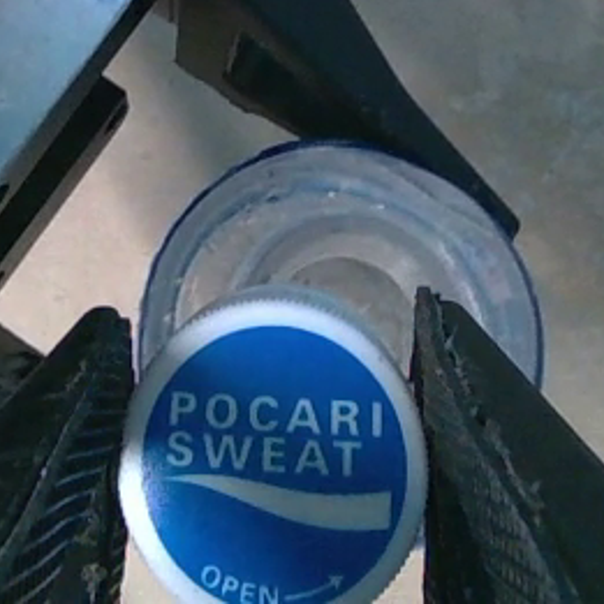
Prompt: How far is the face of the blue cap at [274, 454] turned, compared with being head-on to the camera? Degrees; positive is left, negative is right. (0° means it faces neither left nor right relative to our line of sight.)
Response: 3

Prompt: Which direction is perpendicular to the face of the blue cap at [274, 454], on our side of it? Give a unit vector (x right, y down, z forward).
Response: (-0.03, -0.01, -1.00)

